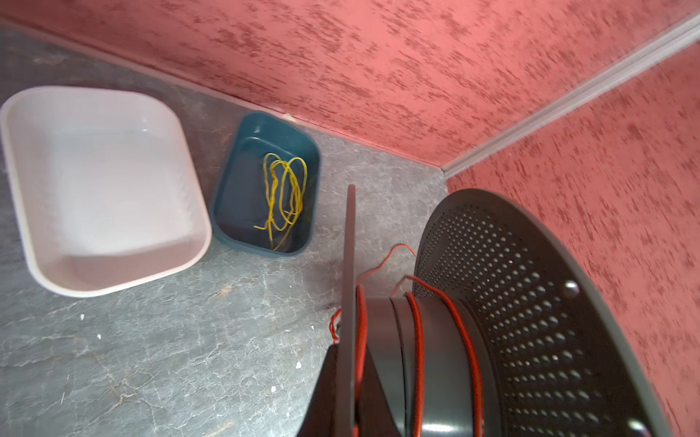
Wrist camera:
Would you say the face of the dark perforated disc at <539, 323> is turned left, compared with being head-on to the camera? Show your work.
Normal (right, down, forward): x=-0.99, y=-0.03, z=-0.11
Result: Yep
